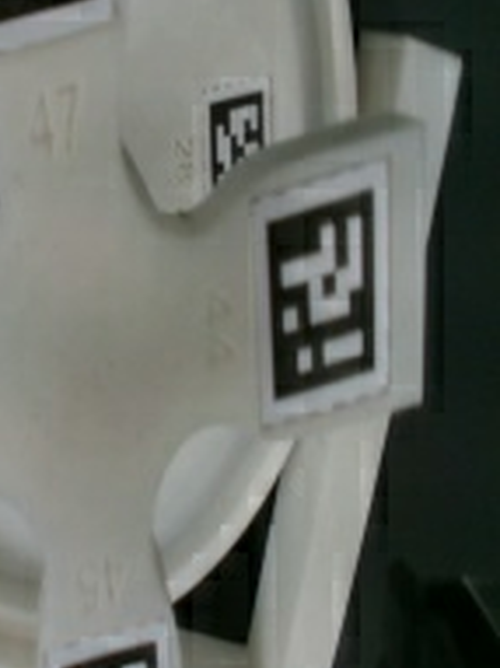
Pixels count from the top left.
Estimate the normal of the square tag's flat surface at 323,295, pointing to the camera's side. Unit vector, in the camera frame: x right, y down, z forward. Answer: x=0.33, y=0.31, z=-0.89
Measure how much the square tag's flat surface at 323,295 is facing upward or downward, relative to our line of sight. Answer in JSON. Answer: {"direction": "down", "degrees": 18}
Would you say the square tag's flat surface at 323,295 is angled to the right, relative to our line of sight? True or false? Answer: true
